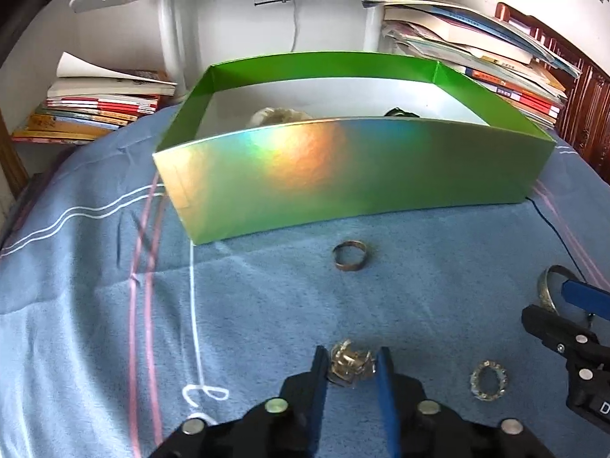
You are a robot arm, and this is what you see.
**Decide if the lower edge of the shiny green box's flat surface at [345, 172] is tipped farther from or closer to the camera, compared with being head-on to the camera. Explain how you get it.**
Normal (right, down, forward): x=0.17, y=0.72, z=-0.67
Result: Farther from the camera.

